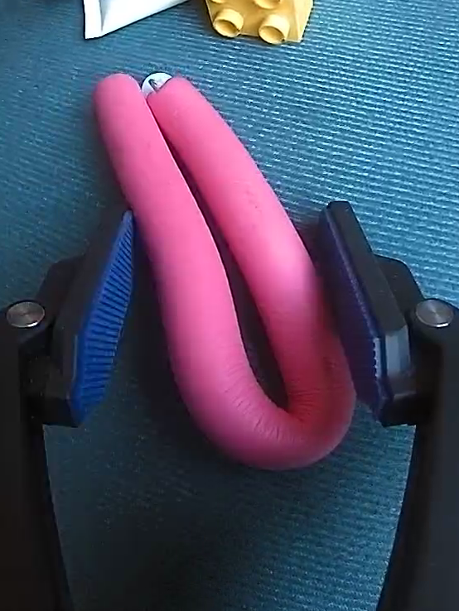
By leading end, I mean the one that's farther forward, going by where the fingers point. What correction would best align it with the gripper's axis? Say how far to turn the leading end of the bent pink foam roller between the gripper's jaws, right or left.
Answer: turn it 25 deg right
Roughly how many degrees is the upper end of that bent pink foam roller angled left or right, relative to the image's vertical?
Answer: 23 deg left
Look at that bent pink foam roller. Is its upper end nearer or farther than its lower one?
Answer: farther
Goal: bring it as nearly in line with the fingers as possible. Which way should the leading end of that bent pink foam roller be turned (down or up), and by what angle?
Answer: turn it 34 deg down
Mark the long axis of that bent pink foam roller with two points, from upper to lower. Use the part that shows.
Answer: (140, 64) and (311, 463)
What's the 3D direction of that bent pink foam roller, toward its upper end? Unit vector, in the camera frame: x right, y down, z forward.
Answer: x=-0.37, y=-0.89, z=0.27
